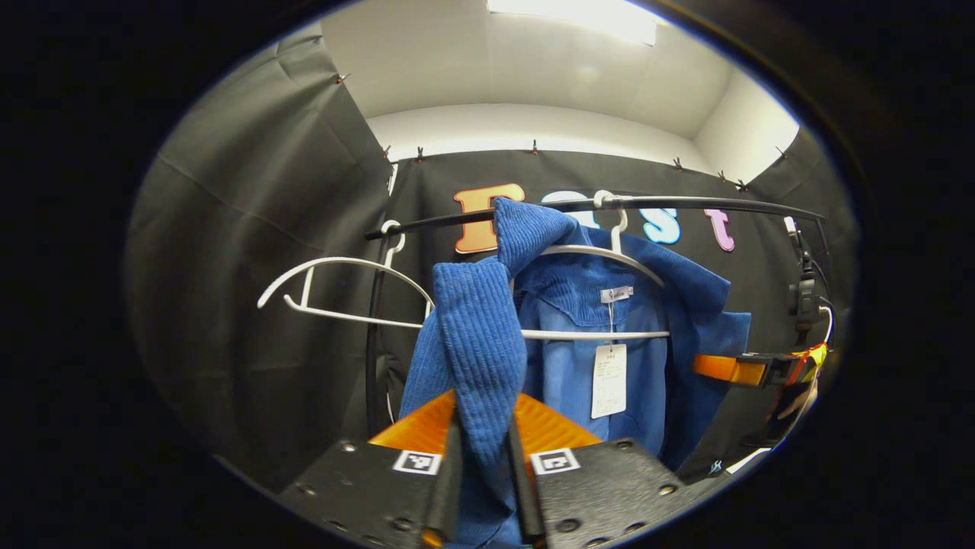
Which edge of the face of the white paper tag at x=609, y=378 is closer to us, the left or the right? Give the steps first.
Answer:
Normal (right, down, forward): [0.21, -0.26, -0.94]
Result: The left edge
